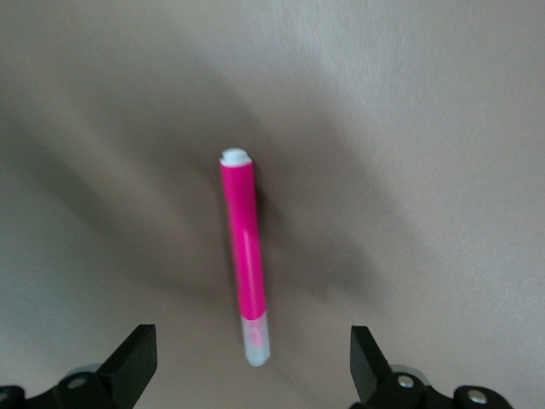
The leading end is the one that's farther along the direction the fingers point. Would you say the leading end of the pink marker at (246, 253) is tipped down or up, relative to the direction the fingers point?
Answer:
down
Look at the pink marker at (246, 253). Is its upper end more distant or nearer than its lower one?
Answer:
nearer
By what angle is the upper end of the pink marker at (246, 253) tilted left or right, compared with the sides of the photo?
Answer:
6° left
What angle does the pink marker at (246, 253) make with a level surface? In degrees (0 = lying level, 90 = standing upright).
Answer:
2°
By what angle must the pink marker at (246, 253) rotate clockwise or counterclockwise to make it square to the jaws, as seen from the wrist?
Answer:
turn it 2° clockwise
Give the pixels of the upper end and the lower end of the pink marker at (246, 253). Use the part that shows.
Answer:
(235, 148) and (258, 365)
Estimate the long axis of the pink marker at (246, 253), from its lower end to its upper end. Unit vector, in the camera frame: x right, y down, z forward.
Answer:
(-0.06, -0.93, -0.37)
